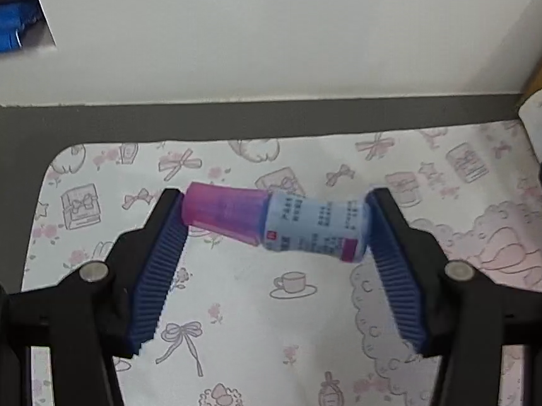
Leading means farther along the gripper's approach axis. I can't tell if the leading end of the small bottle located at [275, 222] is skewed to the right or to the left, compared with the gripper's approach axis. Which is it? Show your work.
Ends: left [183, 202]; right [368, 237]
Axis, right to left (right, down, forward): (-0.96, -0.18, 0.21)
Fingers: (0.00, -0.52, 0.86)
Result: Left

